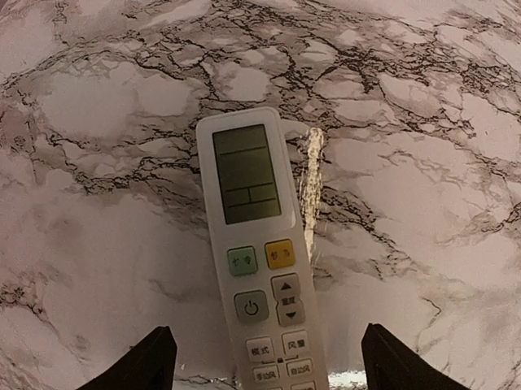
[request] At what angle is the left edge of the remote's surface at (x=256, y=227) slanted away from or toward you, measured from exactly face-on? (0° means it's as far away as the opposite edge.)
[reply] Away from me by 2 deg
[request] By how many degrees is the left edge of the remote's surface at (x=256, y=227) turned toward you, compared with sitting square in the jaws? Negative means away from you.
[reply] 1
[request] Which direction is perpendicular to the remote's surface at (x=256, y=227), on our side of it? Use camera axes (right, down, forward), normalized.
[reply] x=-0.02, y=-0.15, z=-0.99
